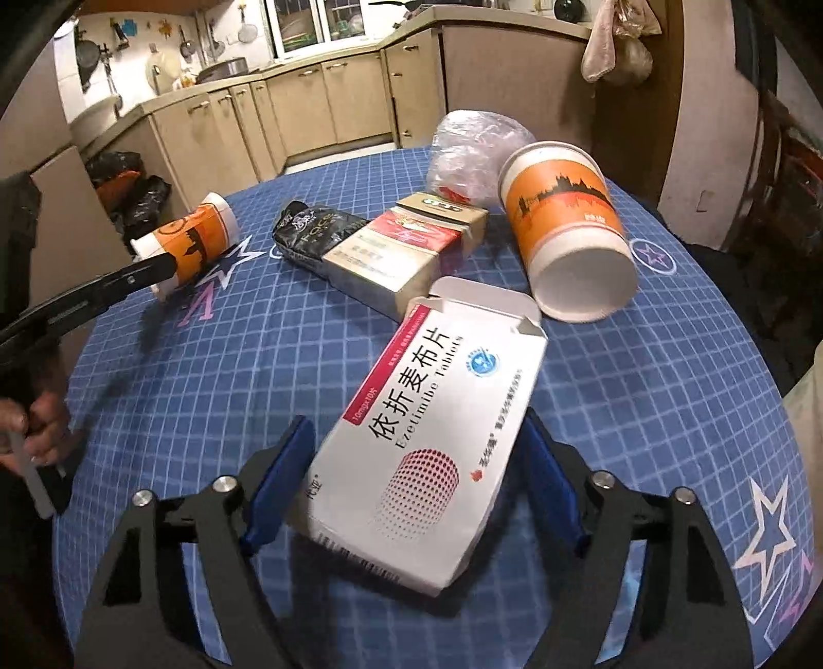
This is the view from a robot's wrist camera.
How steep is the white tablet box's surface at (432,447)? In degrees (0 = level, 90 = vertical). 1°
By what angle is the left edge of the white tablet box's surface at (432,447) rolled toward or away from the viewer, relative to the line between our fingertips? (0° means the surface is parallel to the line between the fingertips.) 6° away
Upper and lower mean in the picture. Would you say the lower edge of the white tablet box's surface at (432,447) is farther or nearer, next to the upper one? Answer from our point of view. nearer
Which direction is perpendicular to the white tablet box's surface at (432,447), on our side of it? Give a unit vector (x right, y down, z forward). [-0.10, -0.62, -0.78]
